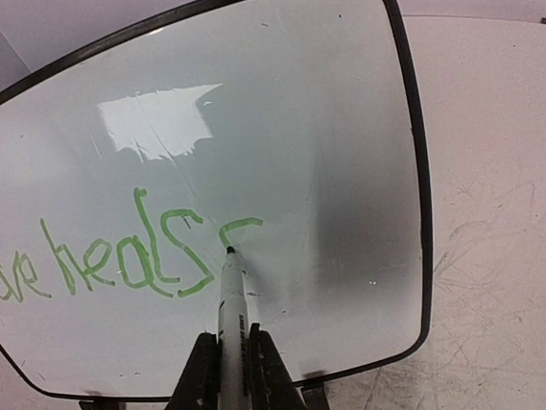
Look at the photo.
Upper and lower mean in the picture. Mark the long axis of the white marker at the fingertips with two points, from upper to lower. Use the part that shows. (x=231, y=247) and (x=235, y=409)
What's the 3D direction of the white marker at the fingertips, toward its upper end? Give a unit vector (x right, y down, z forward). (-0.13, -0.23, 0.96)
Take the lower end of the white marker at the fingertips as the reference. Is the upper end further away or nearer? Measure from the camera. Further away.
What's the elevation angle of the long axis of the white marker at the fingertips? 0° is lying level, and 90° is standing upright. 42°.
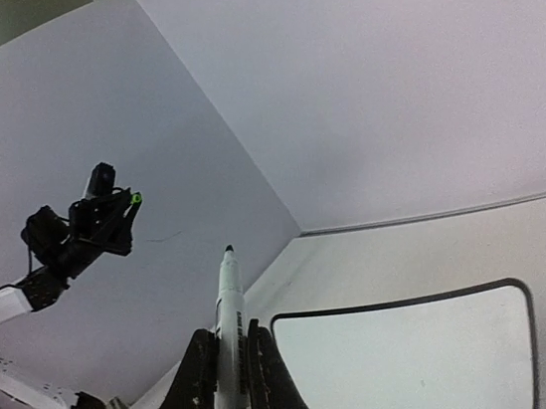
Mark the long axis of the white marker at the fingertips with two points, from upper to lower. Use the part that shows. (x=230, y=246) and (x=232, y=408)
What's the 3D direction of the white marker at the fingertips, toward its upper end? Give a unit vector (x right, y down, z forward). (-0.12, -0.37, 0.92)
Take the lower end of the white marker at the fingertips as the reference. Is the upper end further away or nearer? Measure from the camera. Further away.
